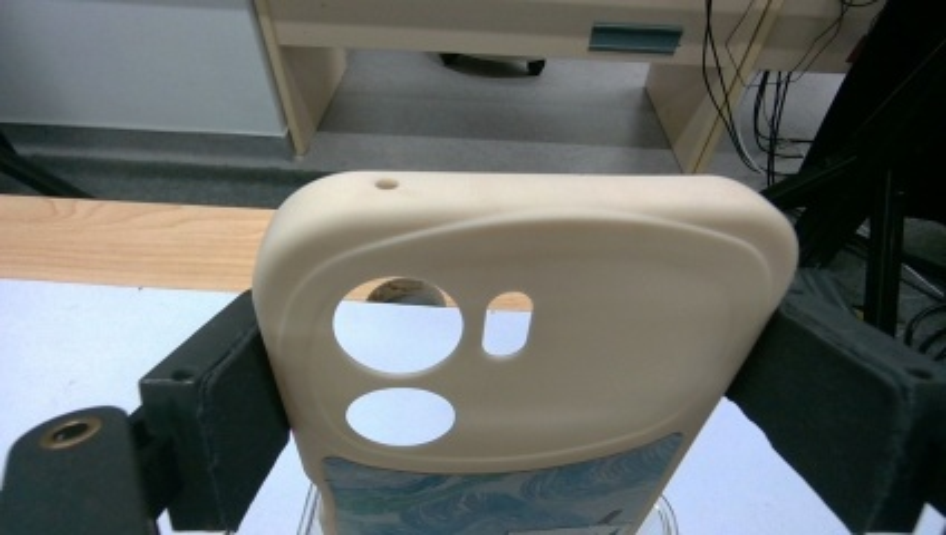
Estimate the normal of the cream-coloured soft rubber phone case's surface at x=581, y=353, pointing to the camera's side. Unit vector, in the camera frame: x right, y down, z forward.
x=0.09, y=0.51, z=-0.86
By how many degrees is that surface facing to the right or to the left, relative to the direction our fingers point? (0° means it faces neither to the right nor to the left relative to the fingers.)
To the right by 5°.
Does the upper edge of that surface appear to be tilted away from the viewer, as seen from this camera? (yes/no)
No.
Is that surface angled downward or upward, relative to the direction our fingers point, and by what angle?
Downward by 13°.
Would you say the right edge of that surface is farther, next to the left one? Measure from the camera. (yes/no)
Yes.
